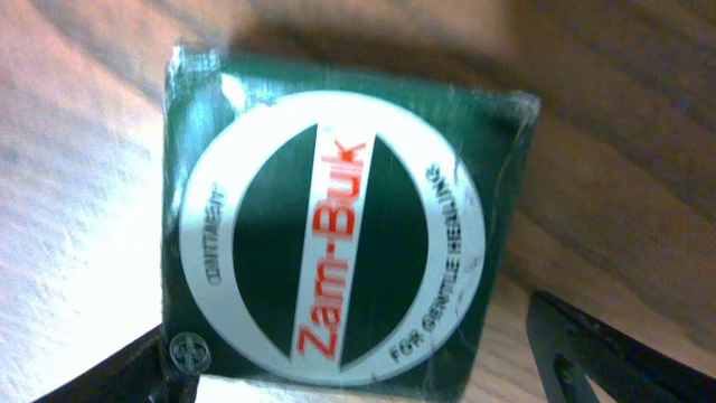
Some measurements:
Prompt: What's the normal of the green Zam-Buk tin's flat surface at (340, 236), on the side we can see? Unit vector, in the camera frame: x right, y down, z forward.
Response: [0.02, 0.24, -0.97]

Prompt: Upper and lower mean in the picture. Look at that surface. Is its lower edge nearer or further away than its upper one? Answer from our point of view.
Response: Further away.

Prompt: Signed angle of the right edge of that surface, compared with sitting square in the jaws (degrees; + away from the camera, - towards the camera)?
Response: 1

